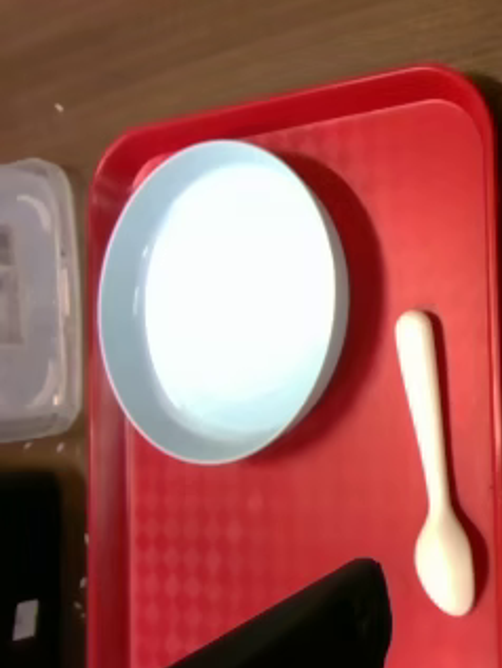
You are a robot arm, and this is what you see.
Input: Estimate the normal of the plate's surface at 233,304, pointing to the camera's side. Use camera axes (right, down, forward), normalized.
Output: x=-0.76, y=-0.03, z=-0.65
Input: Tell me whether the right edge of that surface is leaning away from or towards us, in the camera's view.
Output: towards us
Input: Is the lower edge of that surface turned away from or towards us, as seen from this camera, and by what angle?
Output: 6° towards us
